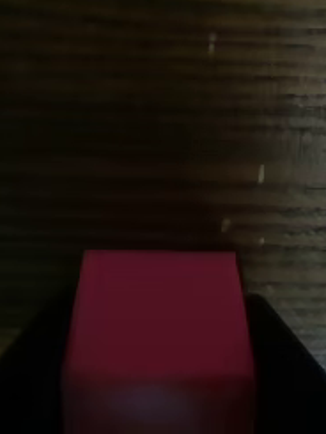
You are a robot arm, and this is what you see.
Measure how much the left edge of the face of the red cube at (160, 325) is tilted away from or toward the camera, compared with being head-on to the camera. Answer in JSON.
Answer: {"direction": "toward", "degrees": 2}
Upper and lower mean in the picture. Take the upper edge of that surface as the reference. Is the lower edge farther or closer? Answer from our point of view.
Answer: Closer.
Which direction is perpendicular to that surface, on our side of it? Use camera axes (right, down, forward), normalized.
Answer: (0.03, -0.84, -0.54)
